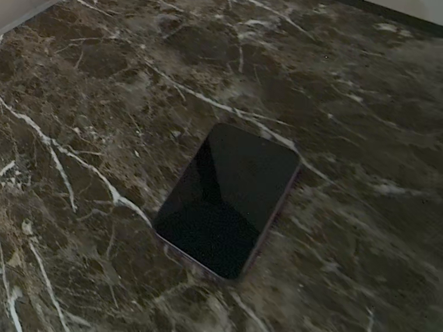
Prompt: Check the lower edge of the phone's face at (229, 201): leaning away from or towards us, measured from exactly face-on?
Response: Towards us.

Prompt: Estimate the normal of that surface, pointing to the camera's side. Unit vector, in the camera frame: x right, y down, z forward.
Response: (0.00, -0.57, -0.82)

